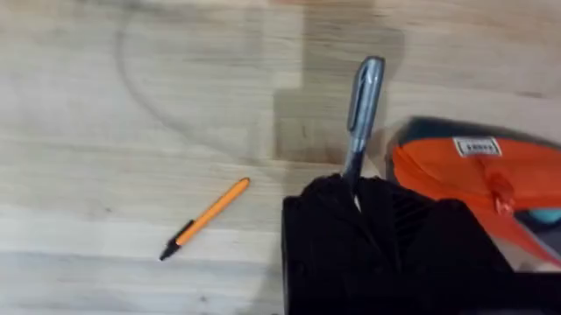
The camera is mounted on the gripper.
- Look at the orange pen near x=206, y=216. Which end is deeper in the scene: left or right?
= Left.
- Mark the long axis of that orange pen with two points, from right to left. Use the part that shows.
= x=249, y=178 and x=158, y=258
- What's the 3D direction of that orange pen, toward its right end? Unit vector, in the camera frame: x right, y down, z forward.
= [0.73, -0.64, -0.24]
